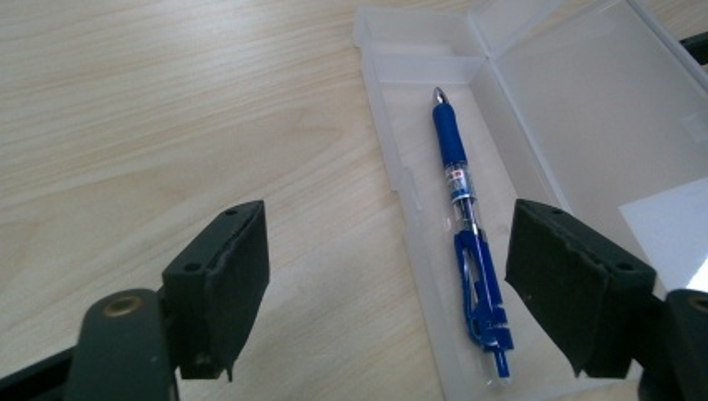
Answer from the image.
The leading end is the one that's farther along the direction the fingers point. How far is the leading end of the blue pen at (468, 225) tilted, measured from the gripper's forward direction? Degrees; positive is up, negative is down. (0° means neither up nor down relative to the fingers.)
43

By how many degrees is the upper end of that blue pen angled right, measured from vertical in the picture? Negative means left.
-11

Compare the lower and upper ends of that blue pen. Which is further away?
The upper end.

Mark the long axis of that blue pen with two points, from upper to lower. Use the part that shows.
(440, 86) and (498, 377)

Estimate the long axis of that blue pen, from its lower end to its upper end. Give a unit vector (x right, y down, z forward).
[-0.03, -0.87, 0.49]

